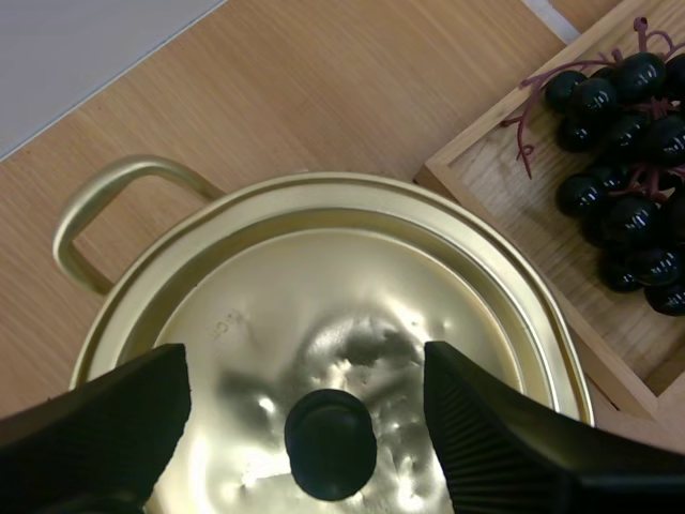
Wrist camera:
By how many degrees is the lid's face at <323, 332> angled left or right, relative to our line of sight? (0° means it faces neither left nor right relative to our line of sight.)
2 deg left
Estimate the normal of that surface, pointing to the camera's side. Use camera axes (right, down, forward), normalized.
[0.01, -0.22, -0.98]
